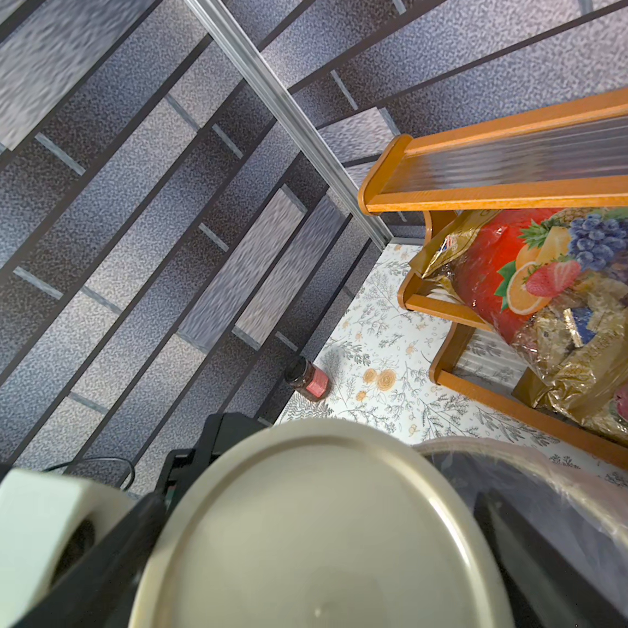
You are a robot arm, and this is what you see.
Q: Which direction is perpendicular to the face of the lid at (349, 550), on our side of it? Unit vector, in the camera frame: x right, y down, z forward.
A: x=-0.09, y=-0.51, z=-0.85
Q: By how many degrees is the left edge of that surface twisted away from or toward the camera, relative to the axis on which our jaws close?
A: 5 degrees away from the camera
